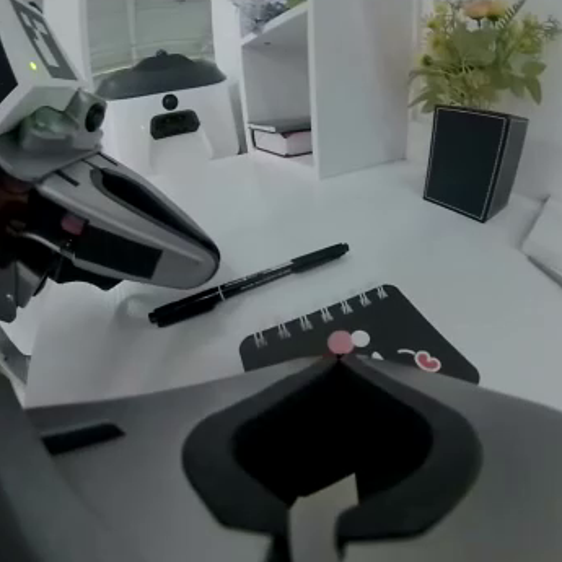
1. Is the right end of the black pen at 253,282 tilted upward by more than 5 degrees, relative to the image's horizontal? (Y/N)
Y
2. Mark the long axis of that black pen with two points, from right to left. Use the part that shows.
348,246 and 149,320
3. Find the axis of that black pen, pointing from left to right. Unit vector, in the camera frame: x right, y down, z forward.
(0.92, -0.36, 0.17)
